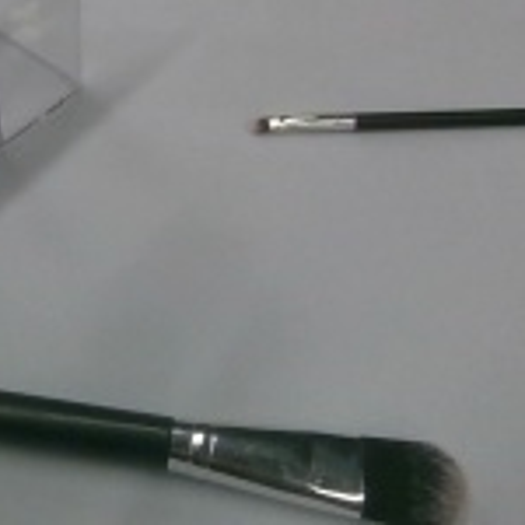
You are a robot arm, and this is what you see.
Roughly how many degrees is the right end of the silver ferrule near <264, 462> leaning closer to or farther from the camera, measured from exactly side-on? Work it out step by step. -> Ends: right <363, 477>; left <170, 448>
Axis, left to right (right, down, forward): x=0.99, y=0.12, z=0.08
Result: 6° farther
